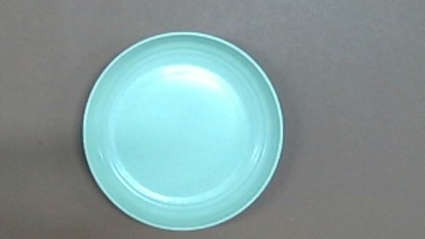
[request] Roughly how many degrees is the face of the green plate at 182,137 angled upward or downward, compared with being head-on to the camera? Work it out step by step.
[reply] Normal (right, down, forward): [0.08, 0.10, -0.99]
Result: down by 7°
